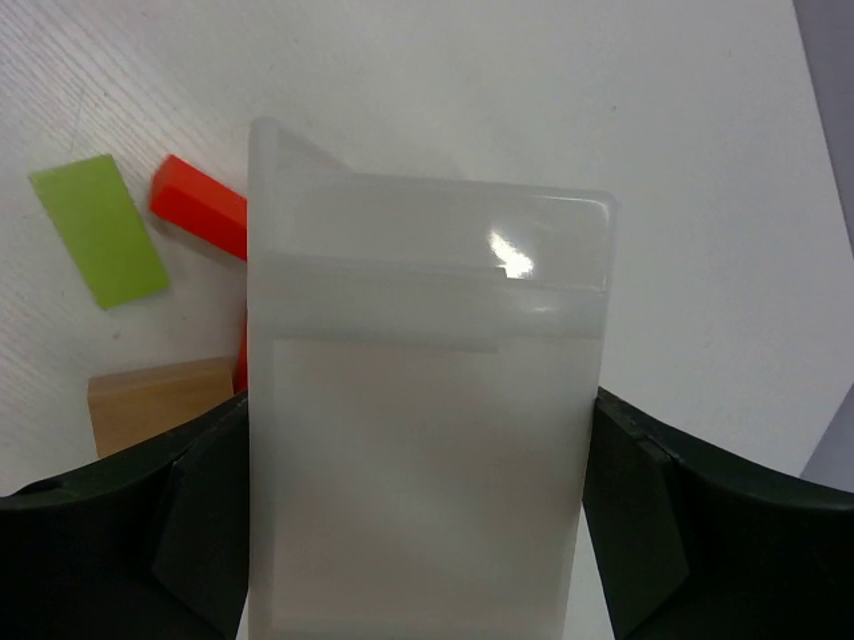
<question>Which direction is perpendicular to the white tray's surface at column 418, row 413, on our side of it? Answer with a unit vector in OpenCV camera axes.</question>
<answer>(0.10, 0.16, -0.98)</answer>
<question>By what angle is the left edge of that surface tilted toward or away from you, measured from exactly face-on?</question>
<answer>toward by 5 degrees</answer>
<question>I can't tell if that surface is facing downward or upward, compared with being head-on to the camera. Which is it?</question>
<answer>down</answer>
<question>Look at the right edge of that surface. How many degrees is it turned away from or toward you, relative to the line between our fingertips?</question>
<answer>away by 7 degrees</answer>
